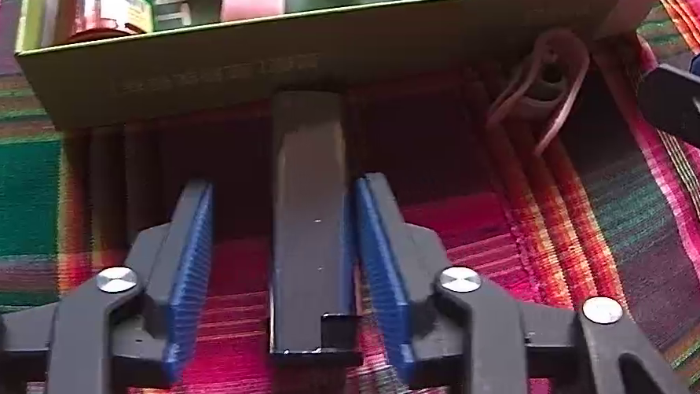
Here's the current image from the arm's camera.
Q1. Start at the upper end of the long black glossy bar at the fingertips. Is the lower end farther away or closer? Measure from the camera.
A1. Closer.

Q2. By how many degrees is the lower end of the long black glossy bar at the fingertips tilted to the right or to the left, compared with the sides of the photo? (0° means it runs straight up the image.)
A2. 1 degree to the right.

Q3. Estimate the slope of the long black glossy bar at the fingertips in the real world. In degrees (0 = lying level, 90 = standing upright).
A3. 2 degrees.

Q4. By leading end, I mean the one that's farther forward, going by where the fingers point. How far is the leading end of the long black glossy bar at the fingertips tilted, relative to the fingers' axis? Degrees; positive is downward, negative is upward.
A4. -34

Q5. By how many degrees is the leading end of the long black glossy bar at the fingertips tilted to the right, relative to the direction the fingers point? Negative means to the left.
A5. 1

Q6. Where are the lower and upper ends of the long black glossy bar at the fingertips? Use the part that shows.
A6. (314, 366) and (307, 91)

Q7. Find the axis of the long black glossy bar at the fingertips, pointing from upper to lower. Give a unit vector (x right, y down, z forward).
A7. (0.07, 0.91, -0.42)

